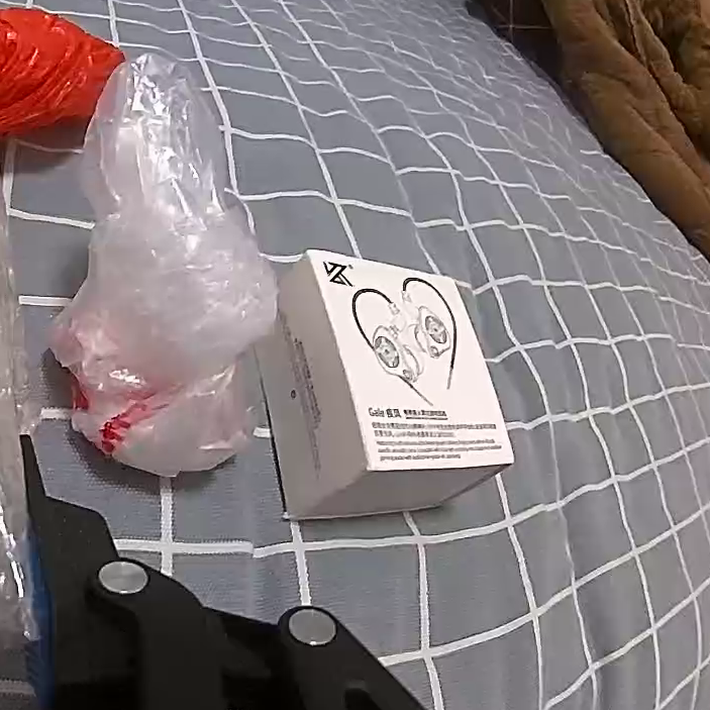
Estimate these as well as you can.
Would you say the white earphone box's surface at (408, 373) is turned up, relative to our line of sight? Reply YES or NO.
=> YES
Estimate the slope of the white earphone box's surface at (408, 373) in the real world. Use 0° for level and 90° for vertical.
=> 6°
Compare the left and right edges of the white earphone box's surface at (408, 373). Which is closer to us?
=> the left edge
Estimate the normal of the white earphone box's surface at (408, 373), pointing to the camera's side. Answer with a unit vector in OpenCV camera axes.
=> (0.59, -0.50, -0.63)
